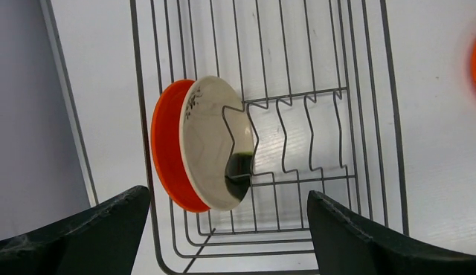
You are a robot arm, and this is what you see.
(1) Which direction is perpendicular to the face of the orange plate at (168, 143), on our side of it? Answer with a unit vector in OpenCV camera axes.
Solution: [0.71, -0.14, -0.69]
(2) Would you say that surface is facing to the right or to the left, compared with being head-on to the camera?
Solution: To the right.
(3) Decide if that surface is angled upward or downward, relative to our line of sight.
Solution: Upward.
